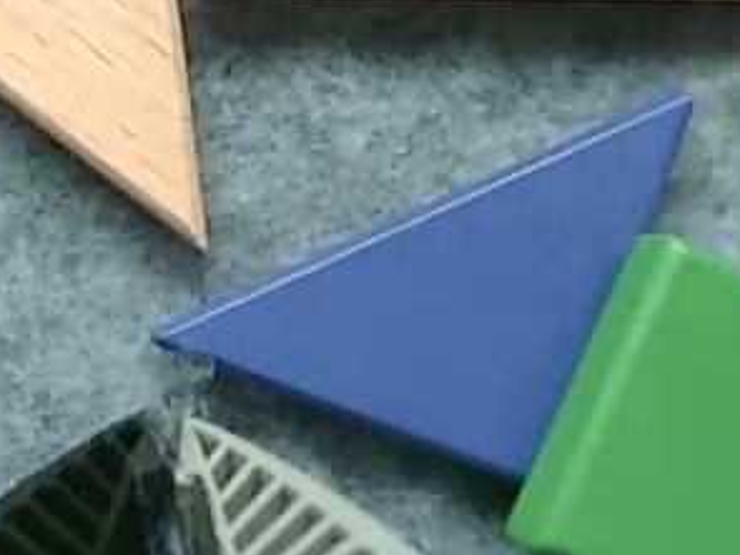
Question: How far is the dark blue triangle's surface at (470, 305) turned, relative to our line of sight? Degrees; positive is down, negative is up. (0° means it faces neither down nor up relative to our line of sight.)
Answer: -3

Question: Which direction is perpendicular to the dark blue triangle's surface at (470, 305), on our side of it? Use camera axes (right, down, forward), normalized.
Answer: x=0.06, y=-0.07, z=-1.00

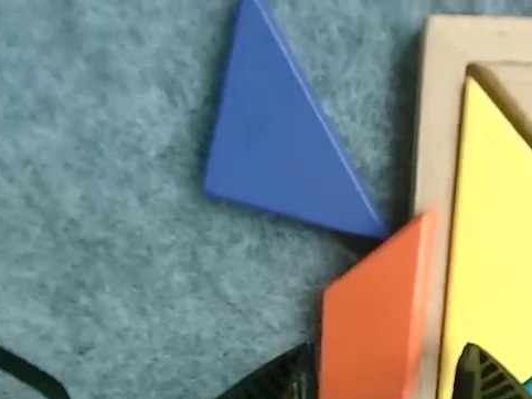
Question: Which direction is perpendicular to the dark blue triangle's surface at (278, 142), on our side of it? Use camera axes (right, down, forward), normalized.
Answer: x=-0.15, y=0.15, z=-0.98

